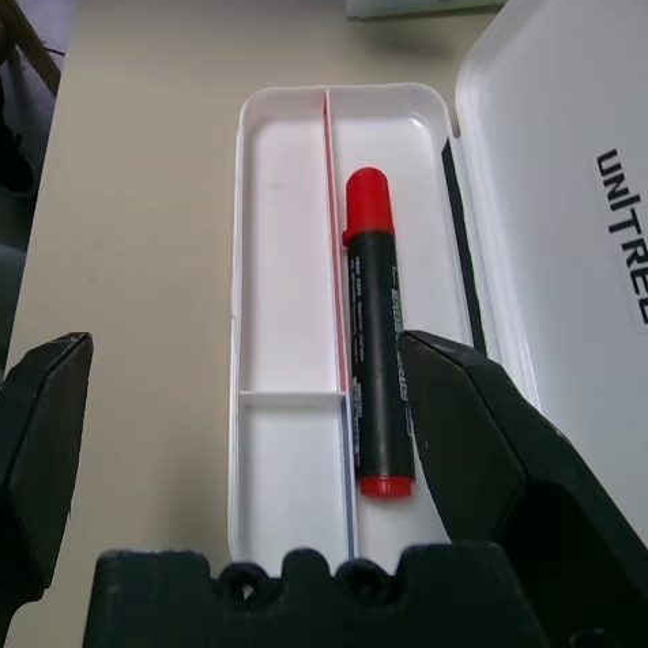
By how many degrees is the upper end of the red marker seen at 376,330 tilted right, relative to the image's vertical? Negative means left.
-3
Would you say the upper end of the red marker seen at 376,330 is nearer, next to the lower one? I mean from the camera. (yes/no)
no
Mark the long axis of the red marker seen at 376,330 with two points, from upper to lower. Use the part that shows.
368,167 and 384,497
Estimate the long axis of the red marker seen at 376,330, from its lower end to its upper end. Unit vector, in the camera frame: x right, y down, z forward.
[0.00, -0.91, 0.41]
